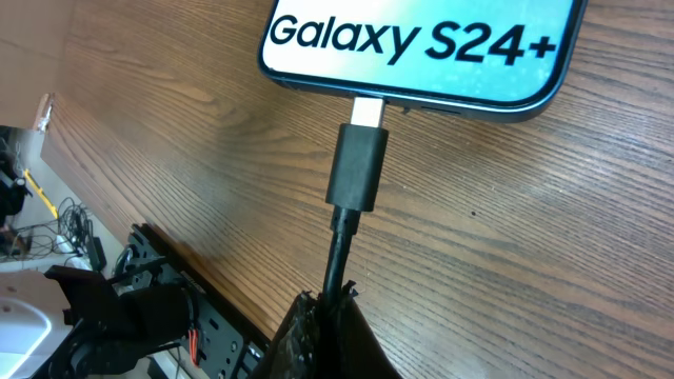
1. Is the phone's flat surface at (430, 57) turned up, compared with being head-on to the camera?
Yes.
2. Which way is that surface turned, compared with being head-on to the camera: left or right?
Left.
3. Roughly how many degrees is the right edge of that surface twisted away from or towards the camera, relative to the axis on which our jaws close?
Towards by 24°.
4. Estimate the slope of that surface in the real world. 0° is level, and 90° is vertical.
9°.
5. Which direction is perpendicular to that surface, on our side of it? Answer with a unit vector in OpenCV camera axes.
[-0.40, -0.13, -0.91]
